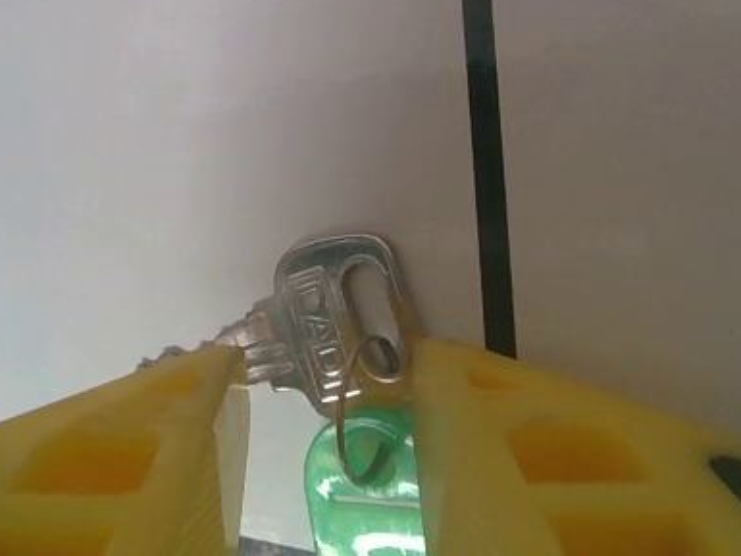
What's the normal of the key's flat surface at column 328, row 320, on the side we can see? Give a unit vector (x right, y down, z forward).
(-0.45, 0.15, -0.88)
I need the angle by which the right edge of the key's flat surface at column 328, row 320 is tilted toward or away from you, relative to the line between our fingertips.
30° toward
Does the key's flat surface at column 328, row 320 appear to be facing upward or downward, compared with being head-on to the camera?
down
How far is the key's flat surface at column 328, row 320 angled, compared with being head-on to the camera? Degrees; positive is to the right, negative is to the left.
-30
